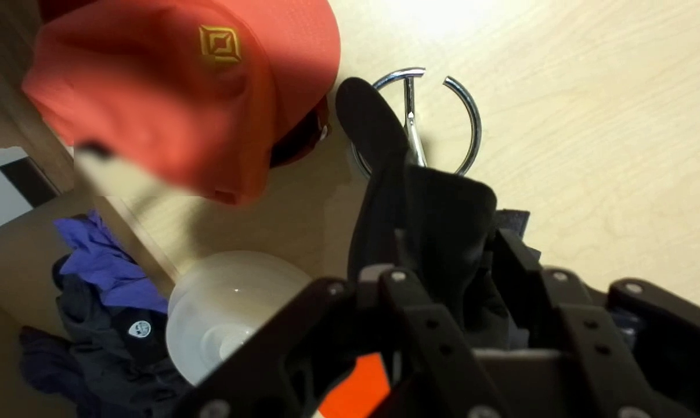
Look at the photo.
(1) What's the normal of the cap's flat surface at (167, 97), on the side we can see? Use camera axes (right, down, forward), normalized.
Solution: [0.03, 0.11, -0.99]
